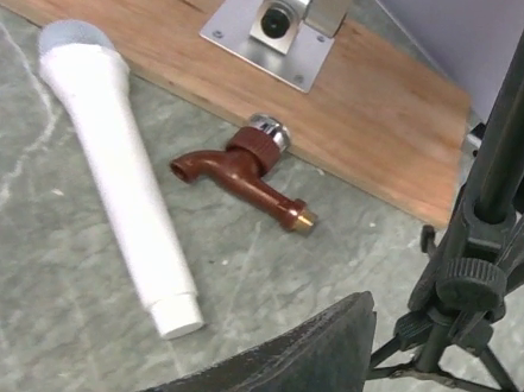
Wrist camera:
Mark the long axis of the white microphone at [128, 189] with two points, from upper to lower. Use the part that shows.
[65, 20] and [182, 335]
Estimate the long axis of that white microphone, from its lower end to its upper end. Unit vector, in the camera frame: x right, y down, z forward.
(-0.31, -0.86, 0.41)
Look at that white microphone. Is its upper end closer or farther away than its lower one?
farther away
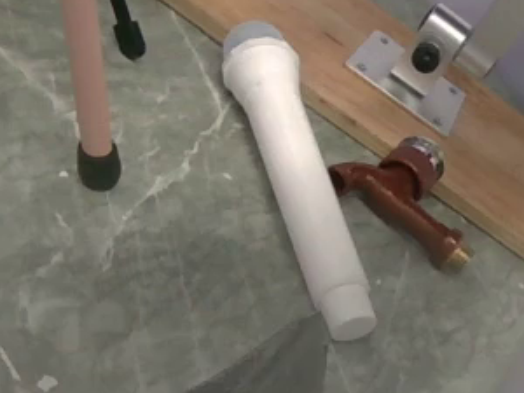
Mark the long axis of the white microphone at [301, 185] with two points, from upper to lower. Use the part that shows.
[247, 22] and [354, 339]
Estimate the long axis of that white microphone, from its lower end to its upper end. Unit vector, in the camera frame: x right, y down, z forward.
(-0.22, -0.77, 0.60)
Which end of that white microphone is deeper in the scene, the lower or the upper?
the upper end
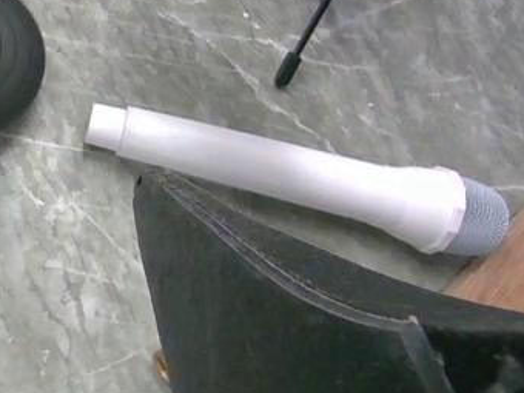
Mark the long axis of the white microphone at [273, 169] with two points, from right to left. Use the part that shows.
[508, 230] and [89, 120]
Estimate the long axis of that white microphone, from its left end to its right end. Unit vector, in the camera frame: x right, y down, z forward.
(0.93, 0.25, 0.26)
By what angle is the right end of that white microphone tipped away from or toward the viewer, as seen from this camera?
away from the viewer by 16°
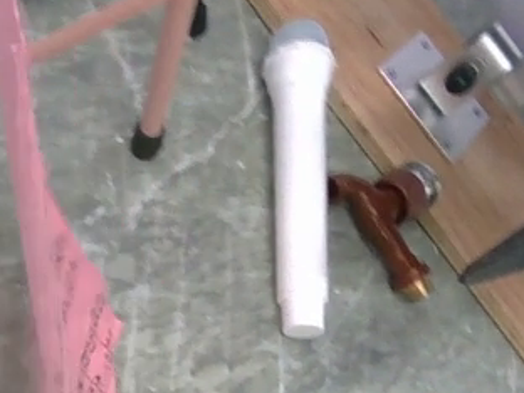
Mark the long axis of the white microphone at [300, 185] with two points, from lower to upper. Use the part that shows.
[302, 338] and [298, 20]
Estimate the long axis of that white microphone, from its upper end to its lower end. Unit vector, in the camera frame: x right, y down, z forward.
(0.01, 0.86, -0.51)
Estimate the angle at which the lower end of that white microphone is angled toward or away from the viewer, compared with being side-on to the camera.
toward the viewer by 33°
